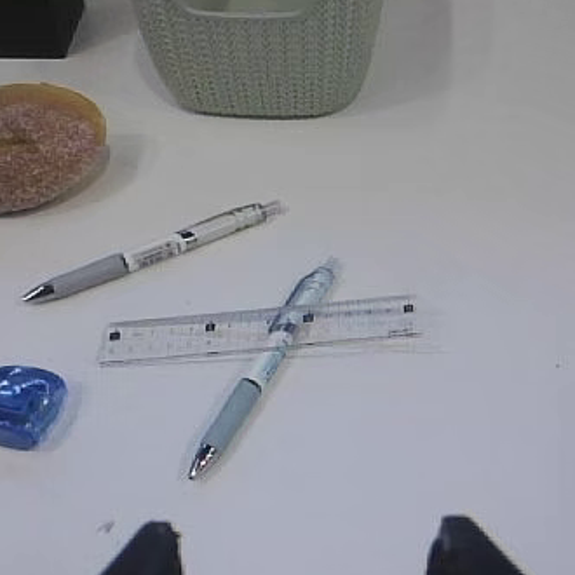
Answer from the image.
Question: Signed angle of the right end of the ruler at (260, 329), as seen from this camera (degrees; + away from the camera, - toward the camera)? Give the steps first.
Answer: Ends: right (419, 312); left (97, 347)
Axis, left to right (right, down, forward): x=0.99, y=-0.11, z=0.01
Result: -2

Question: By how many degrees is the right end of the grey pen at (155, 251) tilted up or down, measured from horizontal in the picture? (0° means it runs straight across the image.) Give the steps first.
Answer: Ends: right (281, 202); left (23, 302)
Result: 21° up

